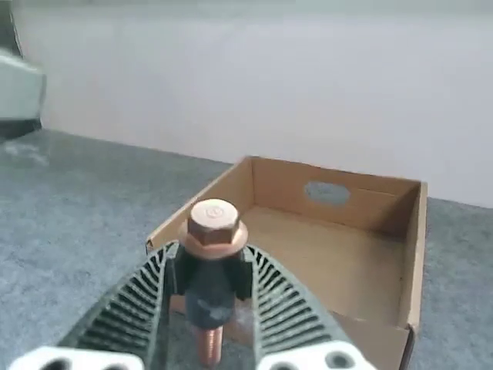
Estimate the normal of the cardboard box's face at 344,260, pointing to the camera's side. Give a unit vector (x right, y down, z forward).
[-0.04, -0.89, -0.46]
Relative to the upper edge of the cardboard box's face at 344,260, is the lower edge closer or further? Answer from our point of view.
Closer
